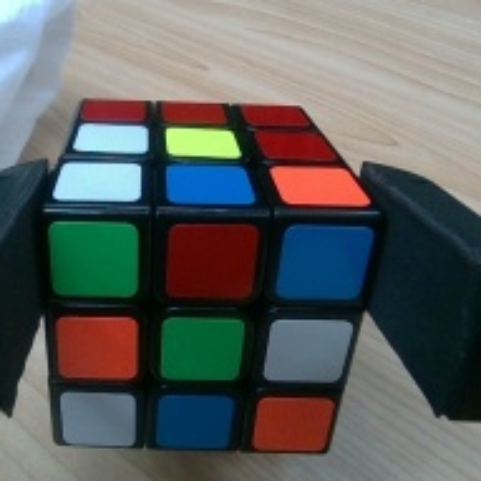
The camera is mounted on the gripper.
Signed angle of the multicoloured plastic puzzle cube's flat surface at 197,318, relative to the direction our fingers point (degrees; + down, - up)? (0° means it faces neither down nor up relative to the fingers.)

9

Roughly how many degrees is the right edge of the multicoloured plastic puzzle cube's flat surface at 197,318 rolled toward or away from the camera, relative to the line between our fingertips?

0°.

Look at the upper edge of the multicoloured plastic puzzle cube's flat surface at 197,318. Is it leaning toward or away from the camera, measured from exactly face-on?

Toward.

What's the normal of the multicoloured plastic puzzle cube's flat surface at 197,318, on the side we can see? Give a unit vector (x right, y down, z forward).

(0.14, 0.54, -0.83)

